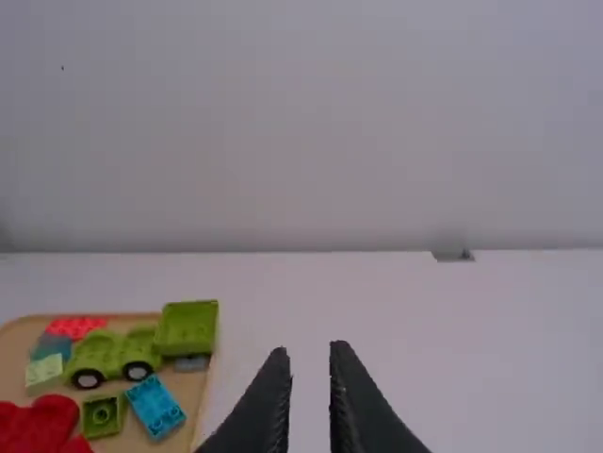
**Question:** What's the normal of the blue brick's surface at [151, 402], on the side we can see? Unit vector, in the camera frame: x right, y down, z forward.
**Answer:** (0.05, -0.86, -0.51)

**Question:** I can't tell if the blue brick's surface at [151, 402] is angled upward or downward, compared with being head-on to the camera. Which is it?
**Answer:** up

